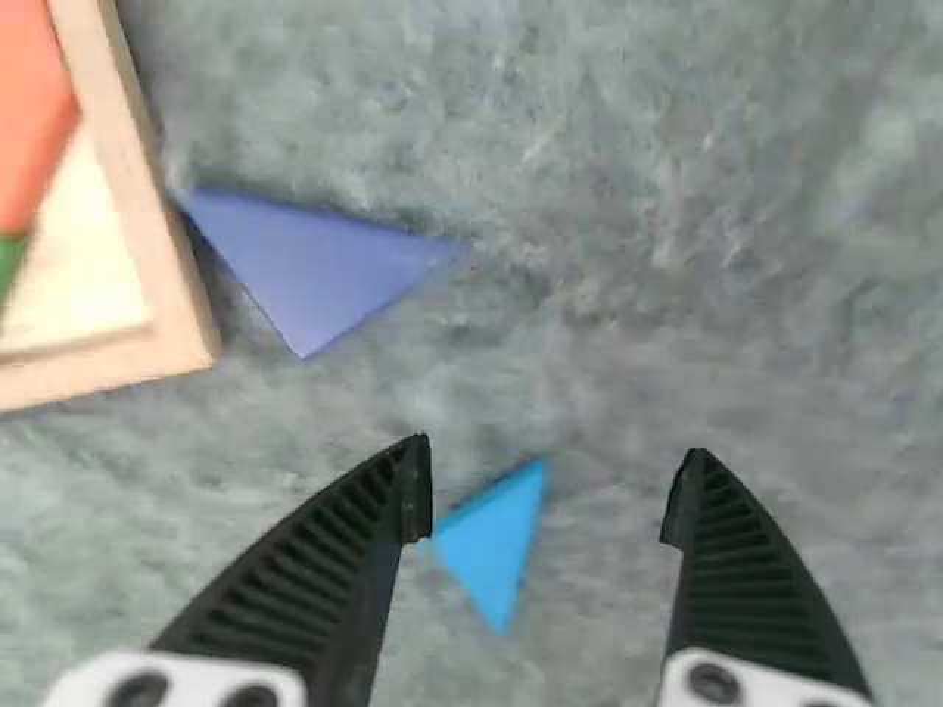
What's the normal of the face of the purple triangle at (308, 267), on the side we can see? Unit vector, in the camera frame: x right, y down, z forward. x=-0.01, y=0.23, z=-0.97
